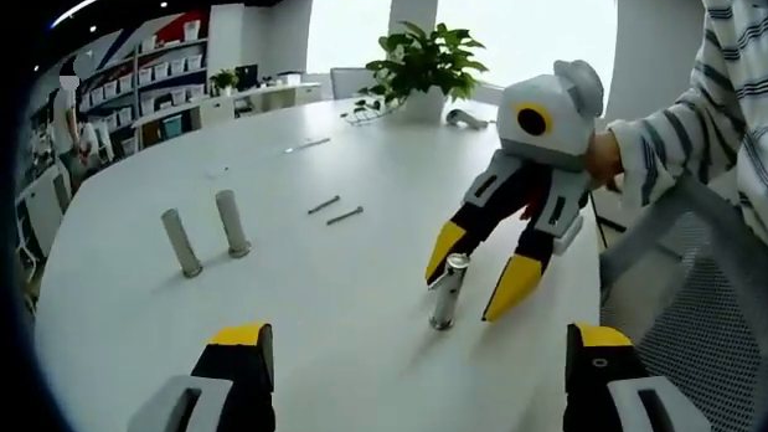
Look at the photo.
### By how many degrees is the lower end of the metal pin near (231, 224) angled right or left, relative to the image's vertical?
Right by 17°.

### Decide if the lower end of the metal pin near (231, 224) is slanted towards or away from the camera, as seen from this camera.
Away.

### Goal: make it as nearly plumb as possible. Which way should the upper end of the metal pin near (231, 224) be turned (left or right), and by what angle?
Turn it right by 1°.

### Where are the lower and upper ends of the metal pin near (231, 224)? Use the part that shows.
(242, 257) and (223, 190)

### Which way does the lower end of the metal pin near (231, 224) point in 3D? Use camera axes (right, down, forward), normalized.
[-0.02, 0.86, 0.51]

